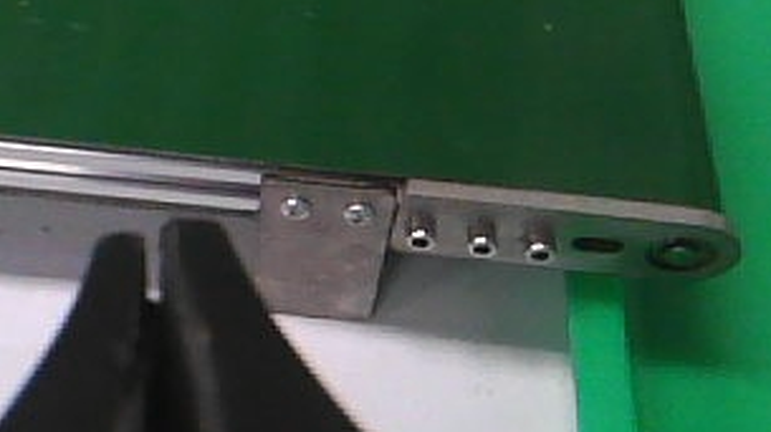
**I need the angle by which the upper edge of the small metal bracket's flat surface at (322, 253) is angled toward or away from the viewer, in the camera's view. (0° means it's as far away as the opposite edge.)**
Toward the viewer by 62 degrees

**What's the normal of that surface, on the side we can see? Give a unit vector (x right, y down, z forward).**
(-0.02, 0.87, -0.50)

